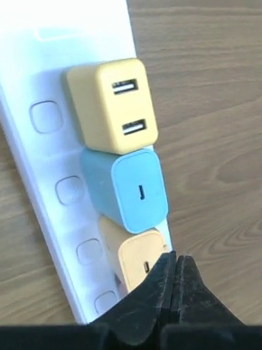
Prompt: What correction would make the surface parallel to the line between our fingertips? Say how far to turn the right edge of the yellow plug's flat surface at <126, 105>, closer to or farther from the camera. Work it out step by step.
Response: Normal (right, down, forward): x=0.46, y=0.17, z=-0.87
Line between the fingertips: x=0.99, y=-0.02, z=-0.17
Result: turn it closer to the camera by 37°

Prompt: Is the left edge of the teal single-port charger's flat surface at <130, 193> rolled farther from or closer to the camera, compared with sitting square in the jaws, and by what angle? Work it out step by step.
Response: Normal (right, down, forward): x=0.47, y=0.17, z=-0.87
Line between the fingertips: x=0.99, y=-0.02, z=-0.17
Result: closer by 37°

